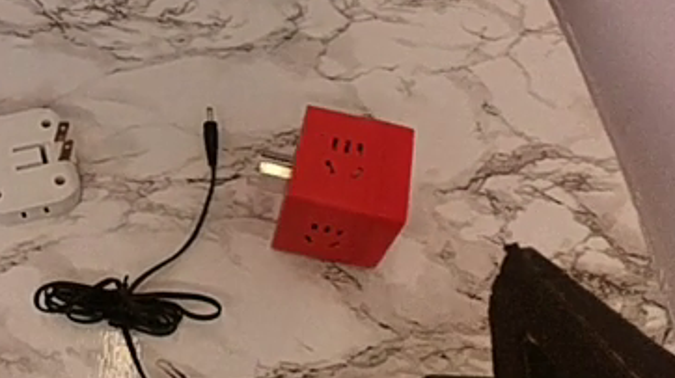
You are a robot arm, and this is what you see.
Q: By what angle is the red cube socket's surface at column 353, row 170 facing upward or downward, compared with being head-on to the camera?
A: 32° up
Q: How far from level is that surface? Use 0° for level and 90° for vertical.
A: 1°
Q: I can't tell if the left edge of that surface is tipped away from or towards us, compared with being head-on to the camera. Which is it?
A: Towards
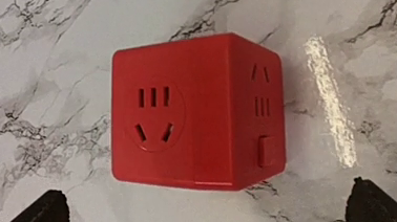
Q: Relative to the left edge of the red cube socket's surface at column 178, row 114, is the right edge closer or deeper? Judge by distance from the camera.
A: Closer
